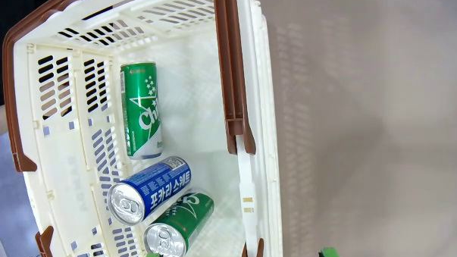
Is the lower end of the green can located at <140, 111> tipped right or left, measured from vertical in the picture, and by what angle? 6° right
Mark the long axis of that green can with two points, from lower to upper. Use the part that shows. <146, 158> and <136, 63>
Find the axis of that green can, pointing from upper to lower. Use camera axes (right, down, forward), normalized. [0.08, 0.99, 0.06]
